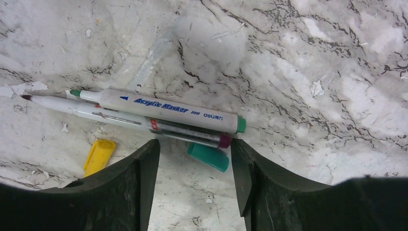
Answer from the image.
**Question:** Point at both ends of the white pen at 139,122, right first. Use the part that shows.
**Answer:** 230,143 and 21,95

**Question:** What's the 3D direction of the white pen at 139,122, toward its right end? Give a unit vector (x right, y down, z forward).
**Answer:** (0.97, 0.23, 0.07)

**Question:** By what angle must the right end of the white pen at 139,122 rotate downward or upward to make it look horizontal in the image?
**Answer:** turn it 13° up

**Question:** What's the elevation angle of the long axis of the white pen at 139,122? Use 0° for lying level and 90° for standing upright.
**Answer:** 3°

